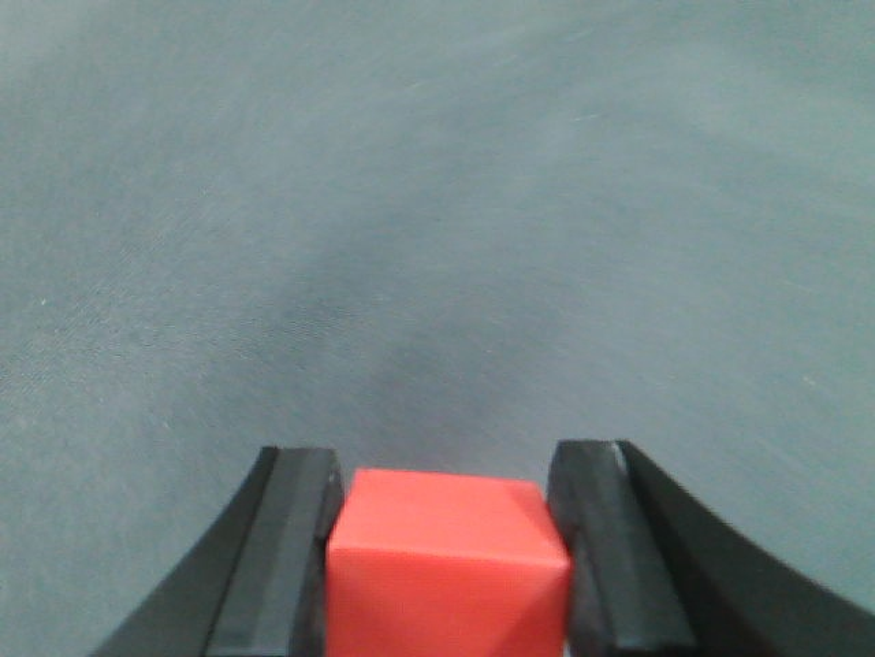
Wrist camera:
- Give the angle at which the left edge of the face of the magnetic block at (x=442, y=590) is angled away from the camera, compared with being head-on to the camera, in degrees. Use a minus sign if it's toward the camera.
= 3
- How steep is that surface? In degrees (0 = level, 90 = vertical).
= 44°
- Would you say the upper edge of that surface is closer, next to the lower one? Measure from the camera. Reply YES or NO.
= YES
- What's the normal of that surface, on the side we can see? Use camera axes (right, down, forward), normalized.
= x=-0.05, y=0.33, z=-0.94
